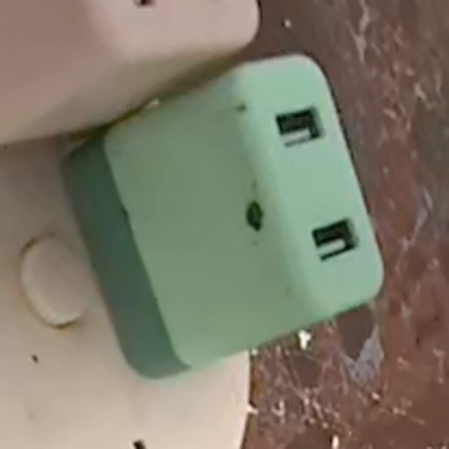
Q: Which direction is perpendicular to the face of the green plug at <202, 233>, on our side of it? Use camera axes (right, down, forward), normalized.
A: (-0.58, 0.21, -0.79)
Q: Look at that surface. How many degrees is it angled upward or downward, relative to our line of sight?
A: 16° down
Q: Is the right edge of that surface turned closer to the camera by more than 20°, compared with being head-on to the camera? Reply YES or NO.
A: YES
